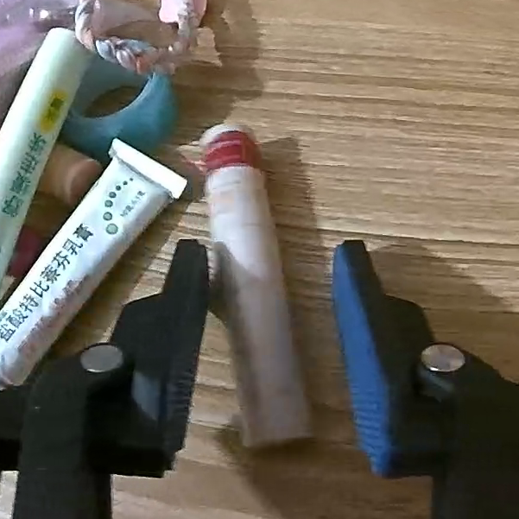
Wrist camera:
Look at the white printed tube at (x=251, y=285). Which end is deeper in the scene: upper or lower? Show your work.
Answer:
Ends: upper (x=223, y=125); lower (x=281, y=443)
Axis, lower to upper (right, down, forward): x=-0.17, y=-0.92, z=0.35
Result: Upper.
